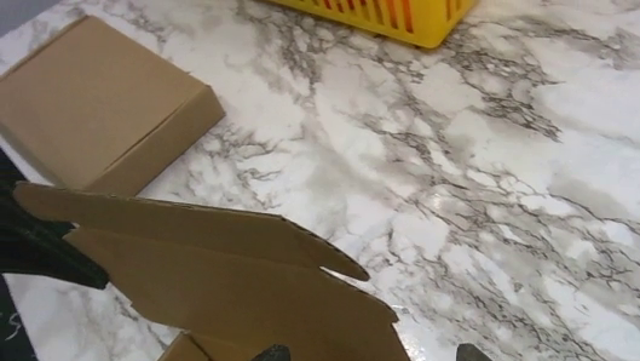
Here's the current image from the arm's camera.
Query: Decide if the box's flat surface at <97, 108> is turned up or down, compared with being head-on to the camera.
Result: up
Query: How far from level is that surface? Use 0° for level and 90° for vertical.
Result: 0 degrees
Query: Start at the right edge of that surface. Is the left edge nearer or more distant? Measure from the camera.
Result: more distant
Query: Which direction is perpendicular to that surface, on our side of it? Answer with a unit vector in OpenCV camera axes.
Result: [-0.29, -0.62, -0.73]
